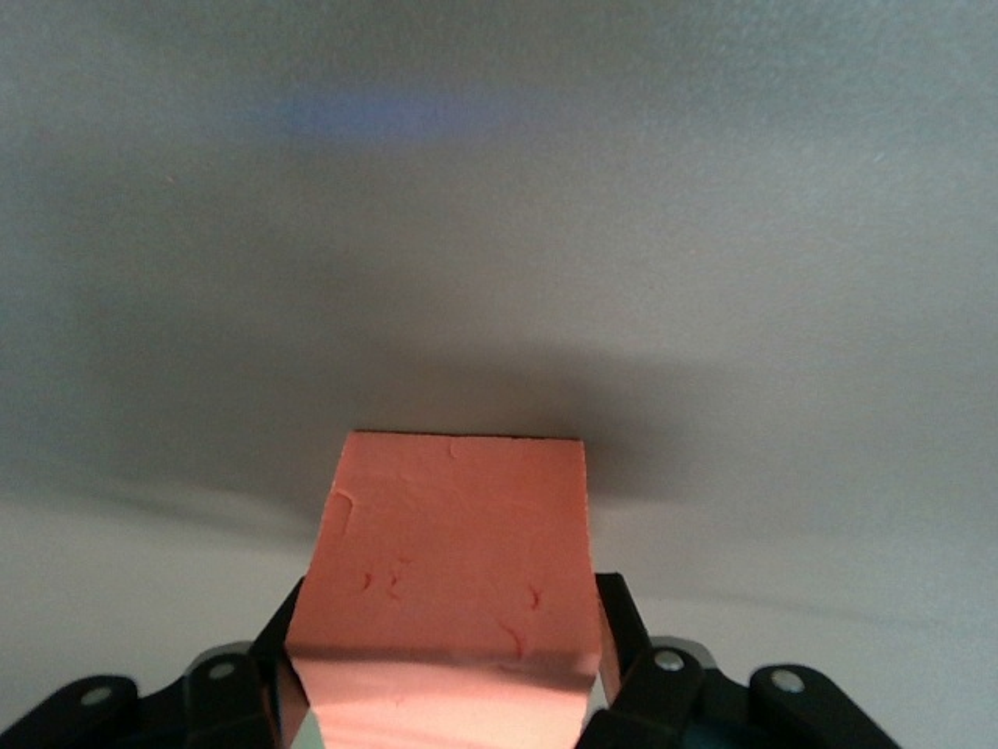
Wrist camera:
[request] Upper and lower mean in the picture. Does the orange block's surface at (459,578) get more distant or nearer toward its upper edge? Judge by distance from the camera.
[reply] More distant.
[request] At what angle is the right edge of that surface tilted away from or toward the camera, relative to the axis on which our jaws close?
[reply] 0°.
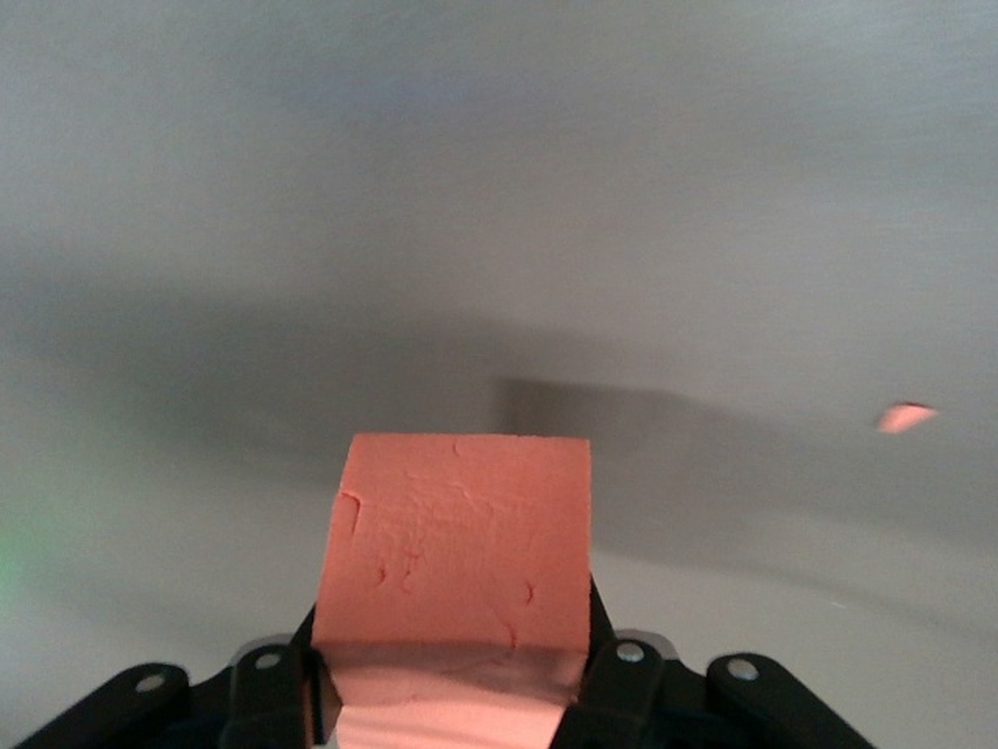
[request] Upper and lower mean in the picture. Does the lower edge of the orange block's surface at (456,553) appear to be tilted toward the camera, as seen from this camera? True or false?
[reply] True.
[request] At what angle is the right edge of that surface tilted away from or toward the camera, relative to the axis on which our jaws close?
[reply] 1° toward.
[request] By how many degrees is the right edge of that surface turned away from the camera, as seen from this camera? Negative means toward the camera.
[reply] -5
